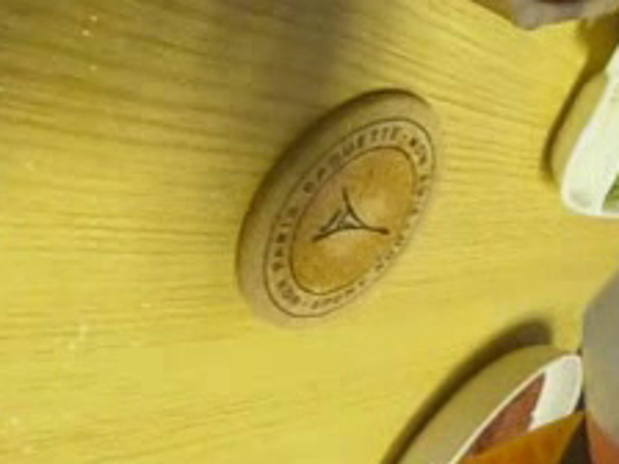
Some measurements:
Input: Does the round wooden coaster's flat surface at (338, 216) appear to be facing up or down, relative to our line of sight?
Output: down
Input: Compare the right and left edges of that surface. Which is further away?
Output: right
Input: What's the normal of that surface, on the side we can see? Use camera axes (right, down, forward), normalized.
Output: x=0.71, y=0.40, z=-0.58
